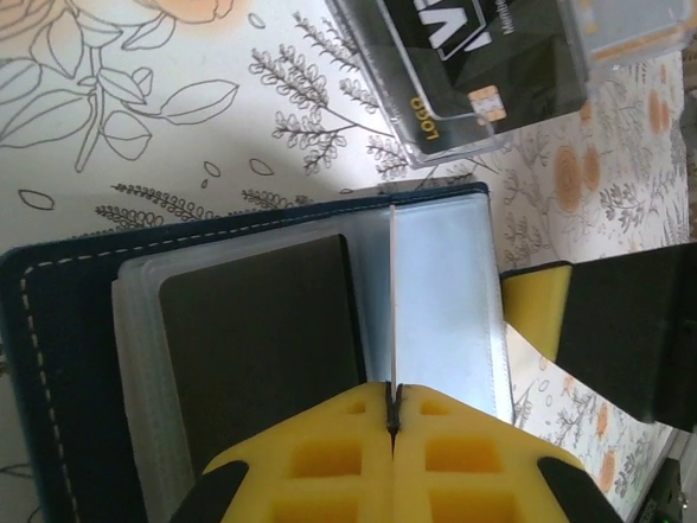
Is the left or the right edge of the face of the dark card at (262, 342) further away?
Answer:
the right edge
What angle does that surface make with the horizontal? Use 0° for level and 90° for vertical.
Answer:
4 deg
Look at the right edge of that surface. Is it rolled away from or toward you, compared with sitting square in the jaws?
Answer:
away from me
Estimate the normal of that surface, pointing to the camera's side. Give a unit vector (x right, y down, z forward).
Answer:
x=0.70, y=-0.05, z=-0.71
